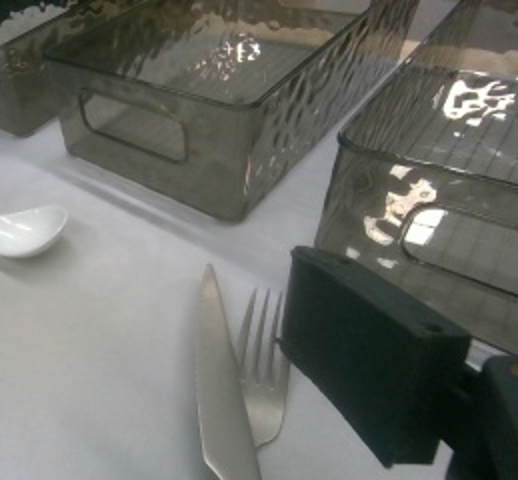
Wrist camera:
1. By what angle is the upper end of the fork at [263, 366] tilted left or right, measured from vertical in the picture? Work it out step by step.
Ends: upper [259, 290]; lower [267, 448]
Result: Left by 3 degrees.
